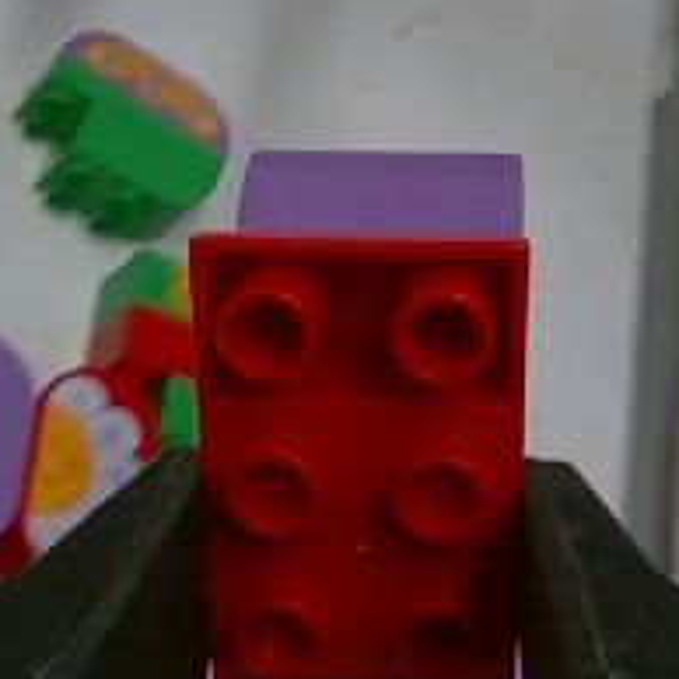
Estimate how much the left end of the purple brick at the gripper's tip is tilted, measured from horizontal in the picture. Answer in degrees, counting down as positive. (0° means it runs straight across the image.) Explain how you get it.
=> Ends: left (x=239, y=194); right (x=523, y=198)
Result: -1
